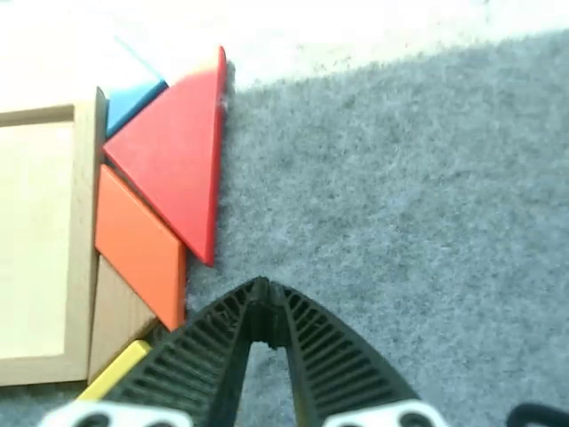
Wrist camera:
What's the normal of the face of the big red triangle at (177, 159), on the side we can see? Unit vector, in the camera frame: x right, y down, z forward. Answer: (-0.11, -0.25, -0.96)
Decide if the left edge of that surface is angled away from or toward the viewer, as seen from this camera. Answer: Away
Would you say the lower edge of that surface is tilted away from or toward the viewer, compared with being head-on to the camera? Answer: Toward
